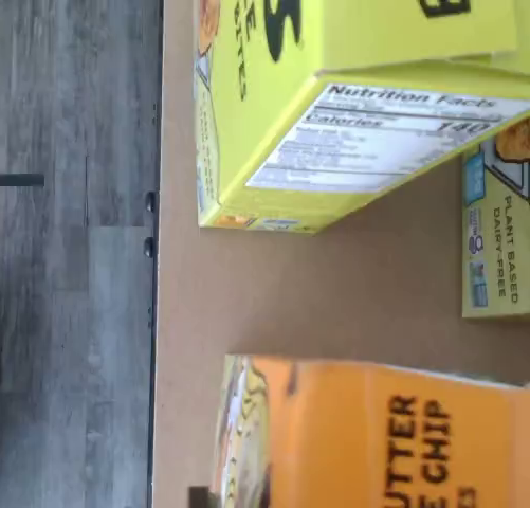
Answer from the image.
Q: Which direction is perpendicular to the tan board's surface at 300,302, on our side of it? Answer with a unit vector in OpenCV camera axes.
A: [0.17, -0.15, -0.97]
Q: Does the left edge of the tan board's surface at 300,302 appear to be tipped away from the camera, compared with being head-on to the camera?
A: no
